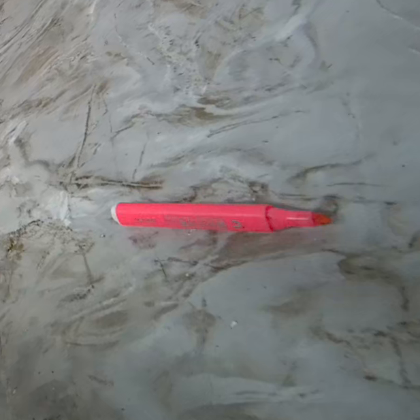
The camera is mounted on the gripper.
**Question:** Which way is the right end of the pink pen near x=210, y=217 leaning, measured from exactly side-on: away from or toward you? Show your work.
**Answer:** Ends: right x=331, y=220; left x=112, y=215
Axis, left to right (right, down, forward): [0.90, -0.05, -0.43]
Result: toward me

